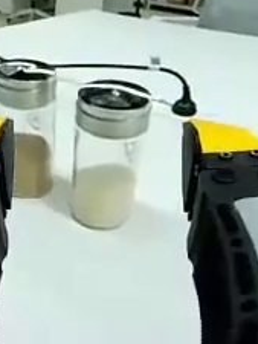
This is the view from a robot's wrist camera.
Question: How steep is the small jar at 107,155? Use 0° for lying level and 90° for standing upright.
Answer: 90 degrees.

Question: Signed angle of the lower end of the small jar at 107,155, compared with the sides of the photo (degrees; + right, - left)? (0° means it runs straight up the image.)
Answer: -6

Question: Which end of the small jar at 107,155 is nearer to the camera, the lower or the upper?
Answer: Upper.

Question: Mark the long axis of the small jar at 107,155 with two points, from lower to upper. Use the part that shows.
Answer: 99,228 and 114,81

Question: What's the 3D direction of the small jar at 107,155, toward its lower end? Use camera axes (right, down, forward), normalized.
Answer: x=-0.10, y=0.77, z=0.63

